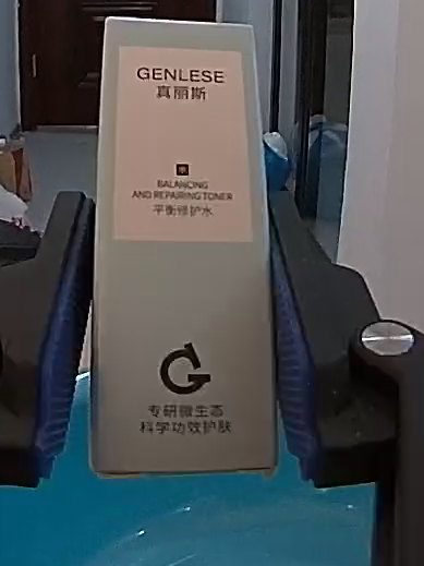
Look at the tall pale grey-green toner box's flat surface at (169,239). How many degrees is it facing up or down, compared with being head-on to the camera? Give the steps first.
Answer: Normal (right, down, forward): [0.14, -0.13, -0.98]
Result: up by 11 degrees
